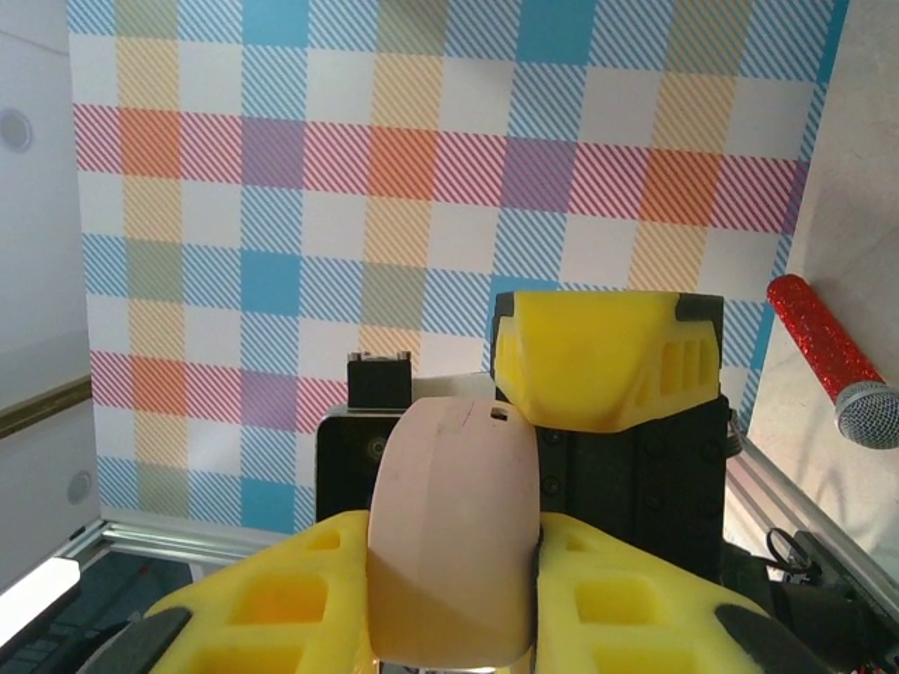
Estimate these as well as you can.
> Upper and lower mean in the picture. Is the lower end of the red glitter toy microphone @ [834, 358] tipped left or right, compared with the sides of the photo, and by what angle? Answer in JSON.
{"direction": "right", "degrees": 33}
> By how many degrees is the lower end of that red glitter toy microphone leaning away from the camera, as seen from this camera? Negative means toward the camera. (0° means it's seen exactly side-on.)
-51
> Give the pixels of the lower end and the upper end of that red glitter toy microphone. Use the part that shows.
[894, 448] and [780, 276]
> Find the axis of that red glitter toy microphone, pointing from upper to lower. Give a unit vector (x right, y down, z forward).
[-0.20, 0.54, -0.82]
